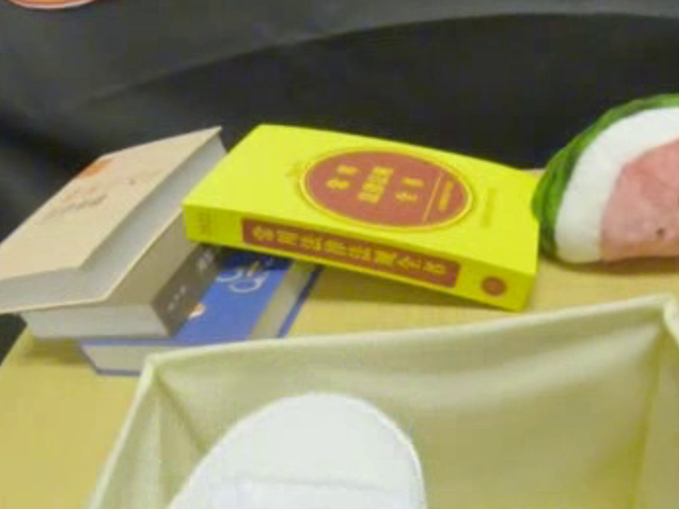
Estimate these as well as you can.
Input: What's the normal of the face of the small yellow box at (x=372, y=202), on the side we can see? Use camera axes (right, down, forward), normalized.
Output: [0.03, -0.75, -0.66]
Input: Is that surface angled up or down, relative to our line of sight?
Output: up
